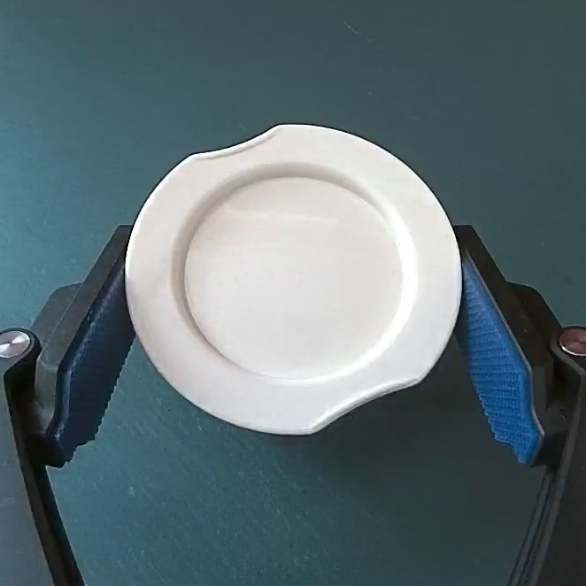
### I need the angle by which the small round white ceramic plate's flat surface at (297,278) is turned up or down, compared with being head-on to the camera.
17 deg up

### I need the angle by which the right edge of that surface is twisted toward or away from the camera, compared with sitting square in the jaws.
2 deg toward the camera

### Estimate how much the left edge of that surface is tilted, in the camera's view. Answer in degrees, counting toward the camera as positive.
-1

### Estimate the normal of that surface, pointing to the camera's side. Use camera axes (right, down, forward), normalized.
[-0.03, -0.27, -0.96]

